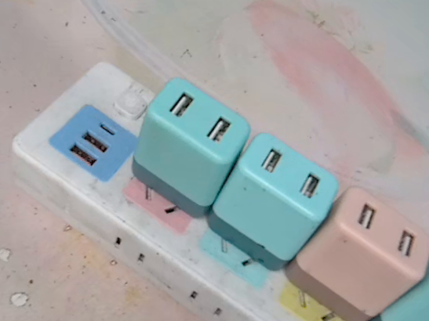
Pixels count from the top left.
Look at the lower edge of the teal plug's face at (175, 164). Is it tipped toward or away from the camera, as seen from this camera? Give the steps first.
Normal (right, down, forward): (-0.46, 0.63, -0.63)
Result: away
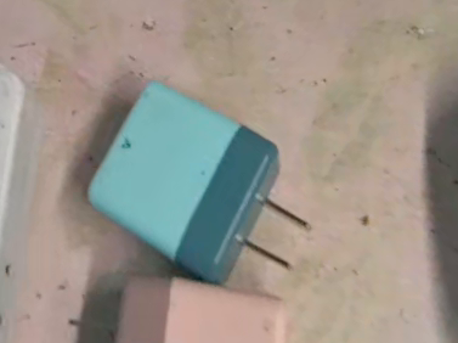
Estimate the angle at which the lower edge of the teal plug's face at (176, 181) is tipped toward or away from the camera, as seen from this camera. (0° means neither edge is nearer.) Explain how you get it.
Normal (right, down, forward): (-0.08, -0.20, -0.98)
Result: toward by 11°
